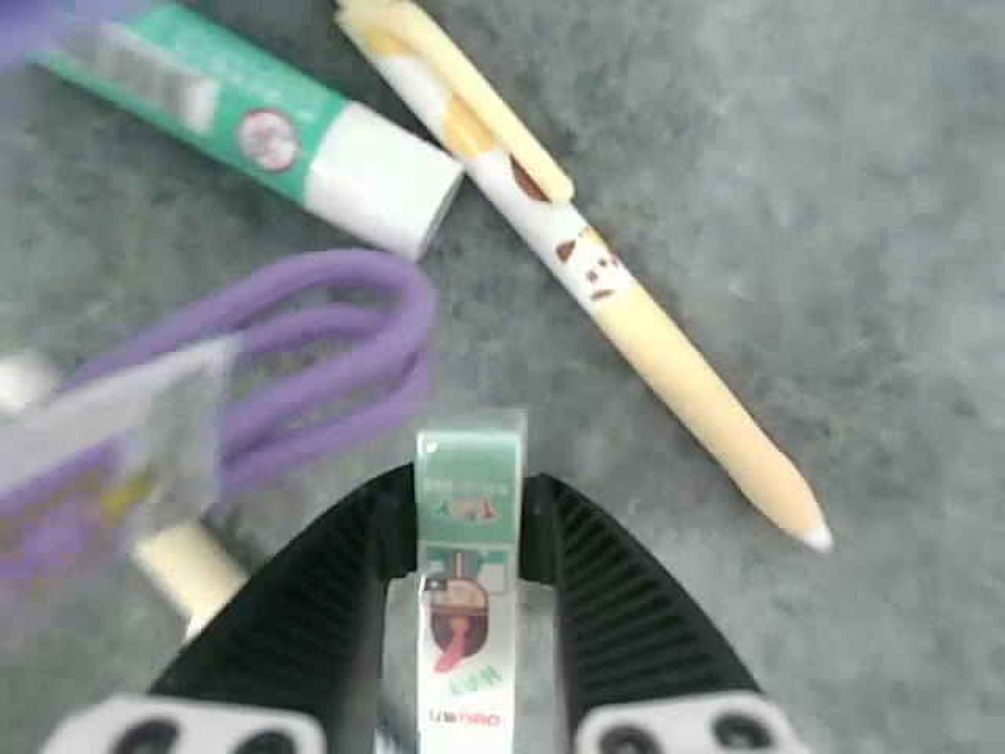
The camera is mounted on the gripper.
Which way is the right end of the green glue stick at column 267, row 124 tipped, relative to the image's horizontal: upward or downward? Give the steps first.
Ends: right column 444, row 219; left column 50, row 8
Result: Downward

